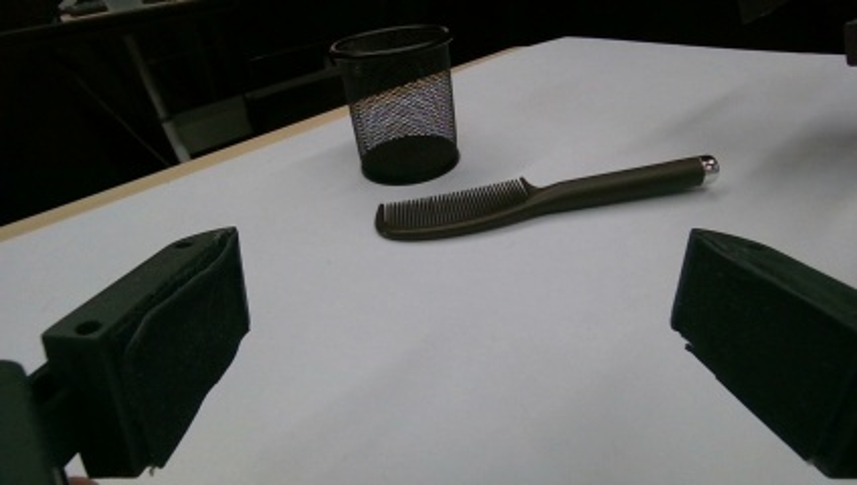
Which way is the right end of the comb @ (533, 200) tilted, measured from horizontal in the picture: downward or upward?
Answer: up
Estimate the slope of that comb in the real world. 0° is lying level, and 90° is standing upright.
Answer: 4 degrees
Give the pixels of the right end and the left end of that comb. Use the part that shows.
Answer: (719, 170) and (376, 226)
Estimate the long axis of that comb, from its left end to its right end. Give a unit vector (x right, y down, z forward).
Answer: (0.98, -0.16, -0.09)
